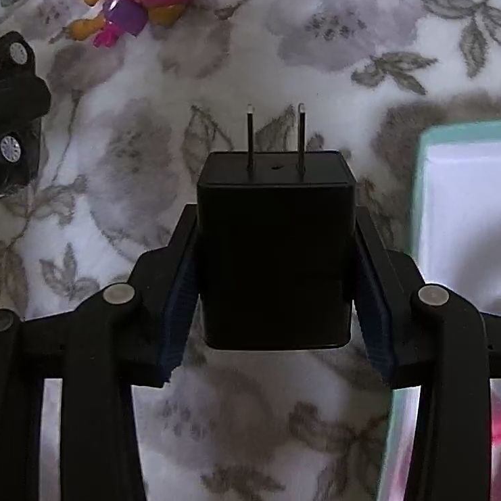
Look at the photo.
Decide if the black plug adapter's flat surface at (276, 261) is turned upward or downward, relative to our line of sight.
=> Down.
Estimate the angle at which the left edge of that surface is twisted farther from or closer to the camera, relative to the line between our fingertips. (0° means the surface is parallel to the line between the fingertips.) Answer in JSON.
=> {"direction": "farther", "degrees": 3}
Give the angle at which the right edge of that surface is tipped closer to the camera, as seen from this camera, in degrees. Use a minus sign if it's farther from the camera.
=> 2
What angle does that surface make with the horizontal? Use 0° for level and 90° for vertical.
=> 35°.
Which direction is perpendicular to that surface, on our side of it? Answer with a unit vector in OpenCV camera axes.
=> [-0.09, 0.46, -0.88]
